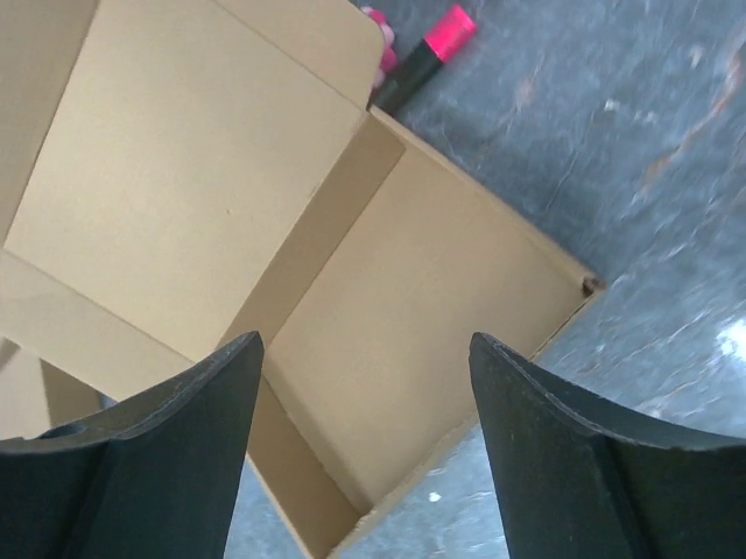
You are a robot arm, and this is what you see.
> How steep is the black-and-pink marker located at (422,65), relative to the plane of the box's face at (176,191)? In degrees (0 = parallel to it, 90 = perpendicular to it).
12°
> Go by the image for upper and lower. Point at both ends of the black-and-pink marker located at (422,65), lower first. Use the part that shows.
(378,109) and (469,17)
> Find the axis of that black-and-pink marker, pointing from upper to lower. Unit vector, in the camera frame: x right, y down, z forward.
x=-0.70, y=0.55, z=0.47
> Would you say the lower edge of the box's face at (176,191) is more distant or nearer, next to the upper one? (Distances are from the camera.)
more distant
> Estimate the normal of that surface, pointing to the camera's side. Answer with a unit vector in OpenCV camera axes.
x=-0.06, y=0.34, z=-0.94
